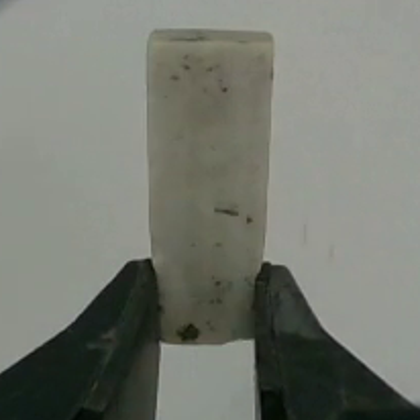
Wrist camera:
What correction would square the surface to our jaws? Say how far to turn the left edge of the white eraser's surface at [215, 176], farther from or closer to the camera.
0°.
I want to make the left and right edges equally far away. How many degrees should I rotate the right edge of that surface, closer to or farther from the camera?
Turn it farther from the camera by 2°.
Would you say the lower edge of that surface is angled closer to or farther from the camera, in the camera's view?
Farther.
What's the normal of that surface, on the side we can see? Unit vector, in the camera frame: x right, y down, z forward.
x=-0.03, y=0.35, z=-0.94
